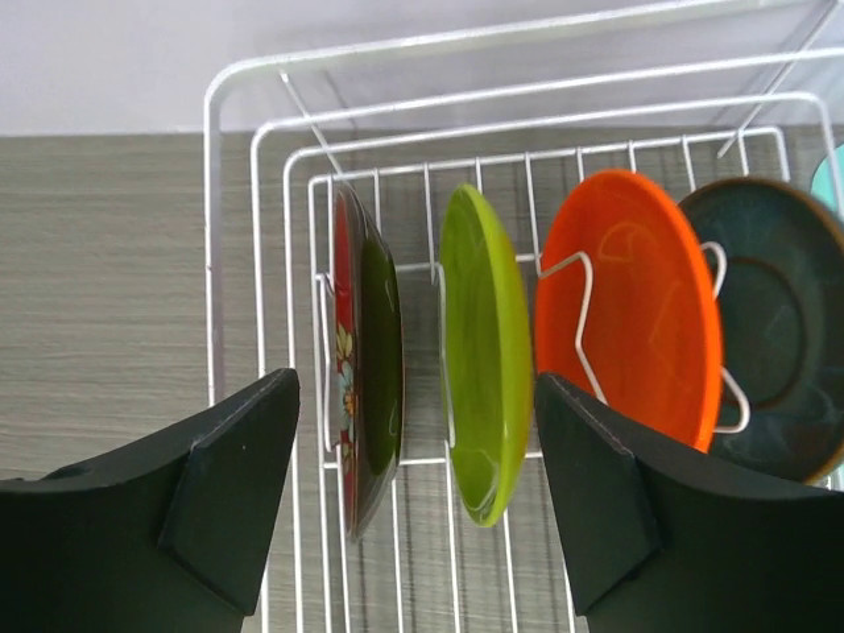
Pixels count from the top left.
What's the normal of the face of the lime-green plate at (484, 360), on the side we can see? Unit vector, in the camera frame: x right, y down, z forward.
(-0.99, 0.05, -0.15)

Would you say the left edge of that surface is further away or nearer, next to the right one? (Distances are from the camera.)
further away

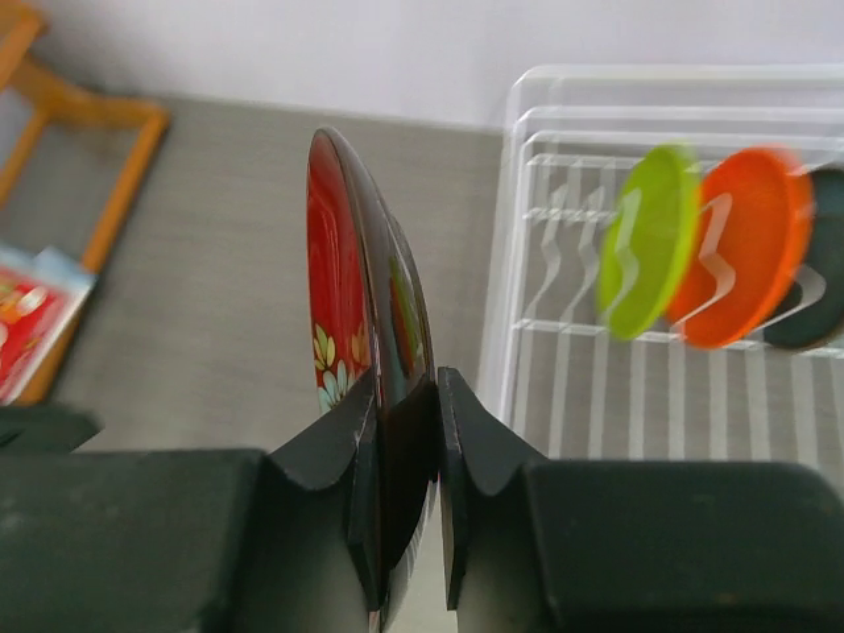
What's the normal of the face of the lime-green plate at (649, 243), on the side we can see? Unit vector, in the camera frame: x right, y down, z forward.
(-0.98, -0.19, -0.05)

